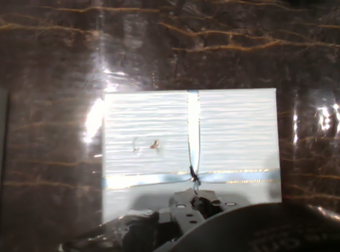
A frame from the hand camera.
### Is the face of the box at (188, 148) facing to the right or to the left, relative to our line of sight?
To the right.

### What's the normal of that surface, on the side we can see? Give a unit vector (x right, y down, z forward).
[0.13, -0.08, -0.99]

